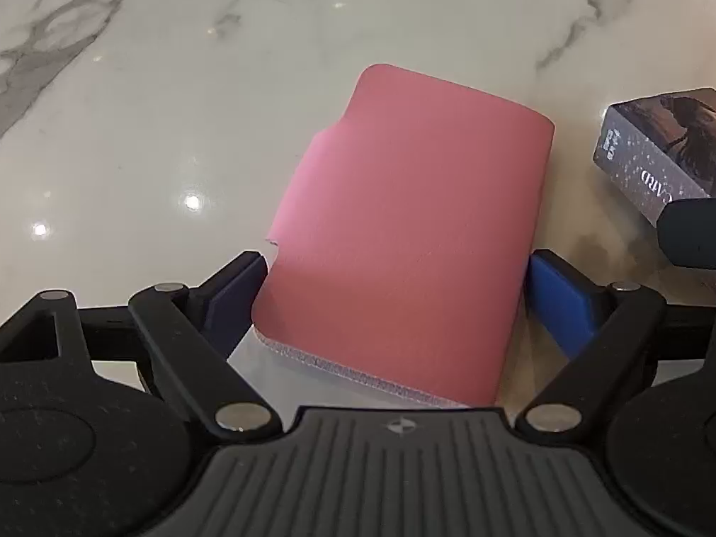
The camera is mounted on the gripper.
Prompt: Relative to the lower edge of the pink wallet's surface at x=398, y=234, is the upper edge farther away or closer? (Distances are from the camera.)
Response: farther away

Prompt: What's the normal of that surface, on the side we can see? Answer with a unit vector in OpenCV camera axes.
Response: x=-0.06, y=-0.35, z=-0.93

